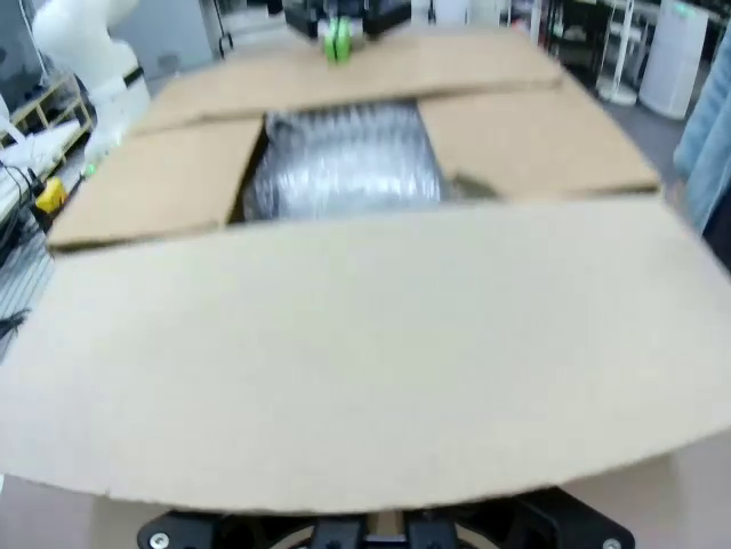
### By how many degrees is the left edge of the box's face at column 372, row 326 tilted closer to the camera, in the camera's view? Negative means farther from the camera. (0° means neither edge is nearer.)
-7

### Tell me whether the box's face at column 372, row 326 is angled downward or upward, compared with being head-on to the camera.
Up.

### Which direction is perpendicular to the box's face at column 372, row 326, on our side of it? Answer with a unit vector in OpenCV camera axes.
[-0.10, -0.72, -0.68]

